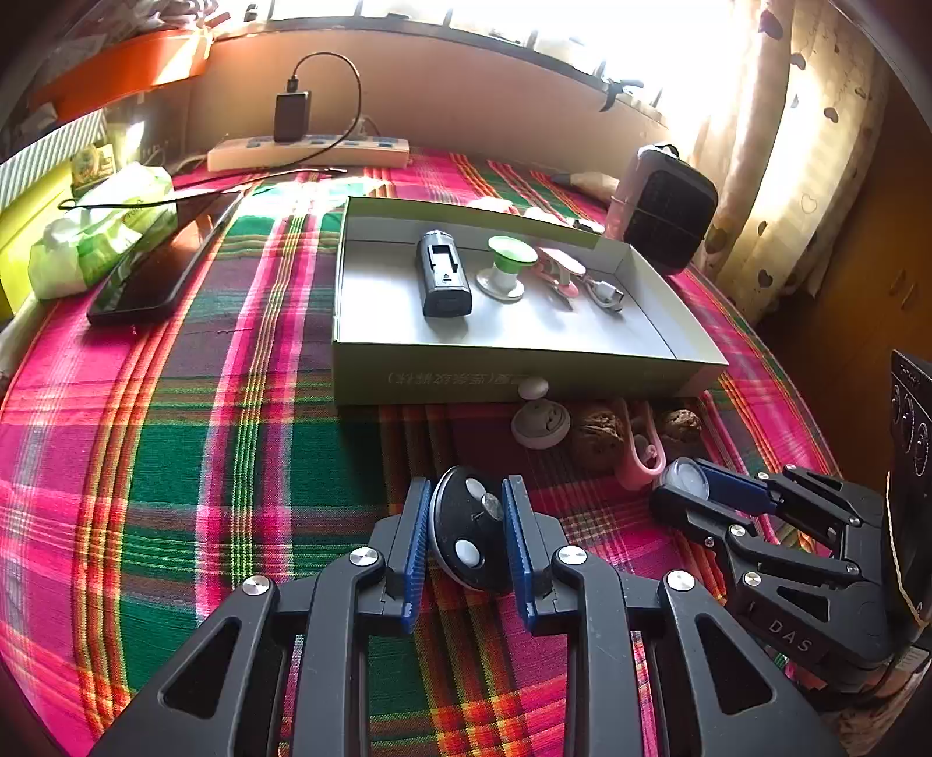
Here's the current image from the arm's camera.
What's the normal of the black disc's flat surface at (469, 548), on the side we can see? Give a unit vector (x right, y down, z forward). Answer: (0.44, -0.46, -0.77)
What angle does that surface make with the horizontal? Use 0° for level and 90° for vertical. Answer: 16°
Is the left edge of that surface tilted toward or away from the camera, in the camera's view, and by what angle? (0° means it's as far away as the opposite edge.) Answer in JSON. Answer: {"direction": "toward", "degrees": 27}
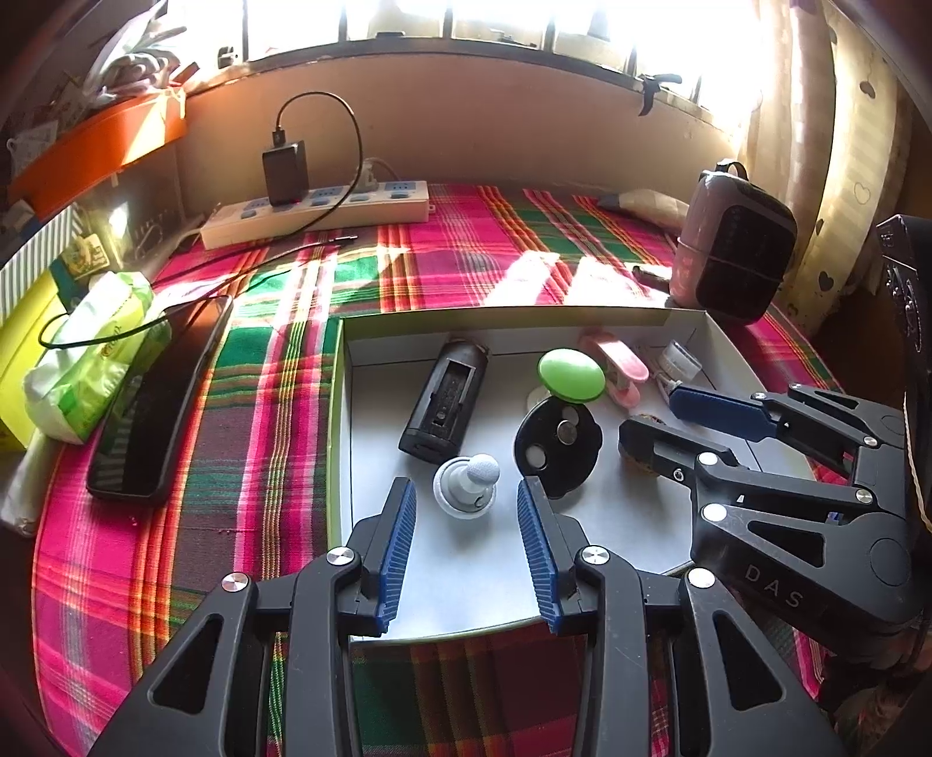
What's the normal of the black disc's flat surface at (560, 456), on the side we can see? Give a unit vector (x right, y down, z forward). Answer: (0.32, -0.25, -0.91)
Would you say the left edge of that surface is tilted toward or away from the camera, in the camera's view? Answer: Toward
